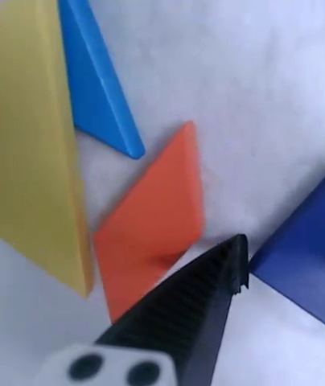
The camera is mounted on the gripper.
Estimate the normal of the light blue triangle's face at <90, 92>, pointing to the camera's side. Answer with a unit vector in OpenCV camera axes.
(-0.34, 0.39, -0.86)
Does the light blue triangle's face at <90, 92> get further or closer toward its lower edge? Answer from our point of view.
Further
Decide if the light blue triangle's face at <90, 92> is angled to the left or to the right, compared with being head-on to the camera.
Left
